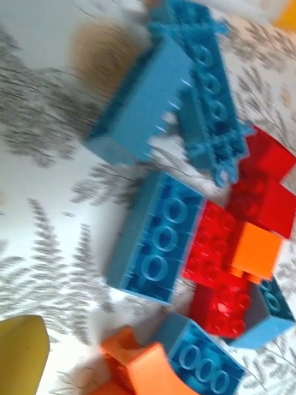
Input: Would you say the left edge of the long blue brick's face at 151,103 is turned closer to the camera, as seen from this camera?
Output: Yes.
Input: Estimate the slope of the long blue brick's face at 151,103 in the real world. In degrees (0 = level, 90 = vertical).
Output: 1 degree.
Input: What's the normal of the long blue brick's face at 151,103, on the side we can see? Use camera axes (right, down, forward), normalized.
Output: (0.51, -0.03, -0.86)
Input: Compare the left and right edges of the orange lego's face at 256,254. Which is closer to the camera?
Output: Left.
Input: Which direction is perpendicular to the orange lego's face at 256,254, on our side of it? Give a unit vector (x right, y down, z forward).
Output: (0.37, -0.03, -0.93)
